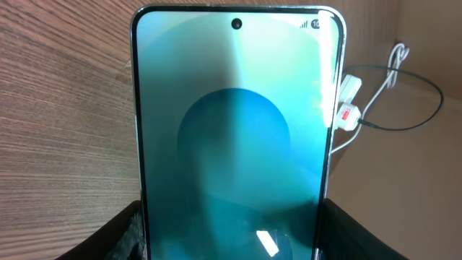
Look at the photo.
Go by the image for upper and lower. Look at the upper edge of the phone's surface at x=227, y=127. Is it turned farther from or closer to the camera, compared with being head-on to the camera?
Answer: Closer to the camera
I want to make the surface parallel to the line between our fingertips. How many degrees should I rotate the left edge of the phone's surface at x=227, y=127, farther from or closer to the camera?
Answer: Turn it 2° farther from the camera
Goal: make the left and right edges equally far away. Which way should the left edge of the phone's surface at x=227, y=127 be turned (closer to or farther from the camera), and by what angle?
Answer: Turn it 1° farther from the camera
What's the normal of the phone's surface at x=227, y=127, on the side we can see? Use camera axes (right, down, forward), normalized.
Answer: (0.04, 0.21, -0.98)
